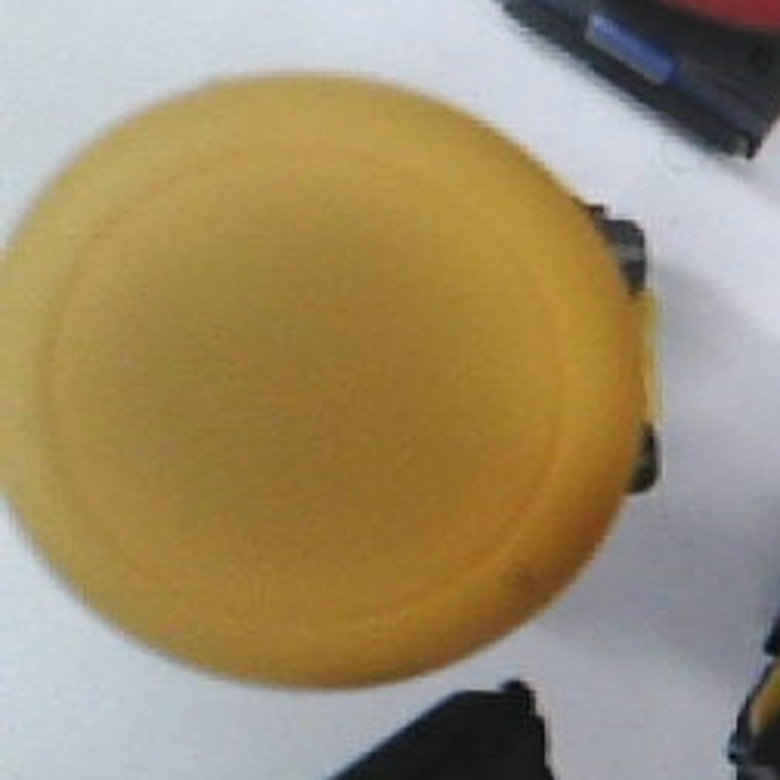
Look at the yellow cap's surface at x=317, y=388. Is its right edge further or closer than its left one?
closer
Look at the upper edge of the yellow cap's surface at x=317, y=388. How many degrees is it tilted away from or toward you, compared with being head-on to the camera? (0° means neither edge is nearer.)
1 degree toward me
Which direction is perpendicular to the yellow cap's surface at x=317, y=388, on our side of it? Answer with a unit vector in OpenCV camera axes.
x=-0.14, y=0.02, z=-0.99
